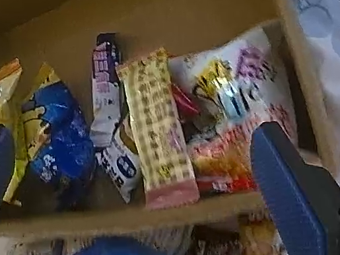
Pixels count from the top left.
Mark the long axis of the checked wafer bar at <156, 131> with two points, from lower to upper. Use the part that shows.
<176, 207> and <137, 55>
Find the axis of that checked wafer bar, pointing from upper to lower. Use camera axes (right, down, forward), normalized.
(0.25, 0.93, -0.29)
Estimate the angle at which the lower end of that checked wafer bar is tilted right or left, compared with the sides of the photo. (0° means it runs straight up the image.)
14° right
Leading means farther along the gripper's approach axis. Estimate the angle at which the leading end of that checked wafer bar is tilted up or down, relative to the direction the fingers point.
42° up
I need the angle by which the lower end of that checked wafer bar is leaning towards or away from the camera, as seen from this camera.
17° towards
